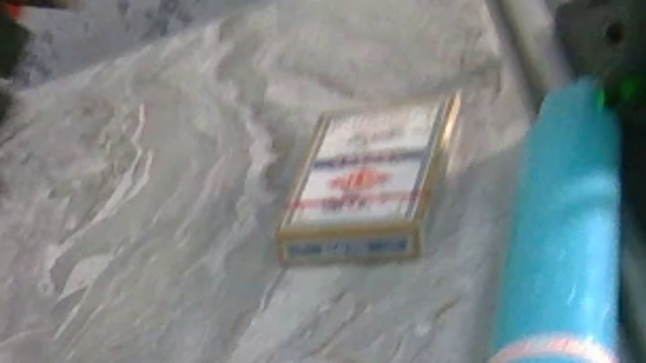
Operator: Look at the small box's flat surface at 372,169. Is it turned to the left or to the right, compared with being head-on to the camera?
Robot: To the left
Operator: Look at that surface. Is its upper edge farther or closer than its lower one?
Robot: Farther
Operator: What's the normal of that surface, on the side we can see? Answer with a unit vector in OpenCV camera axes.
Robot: [-0.18, -0.81, -0.56]
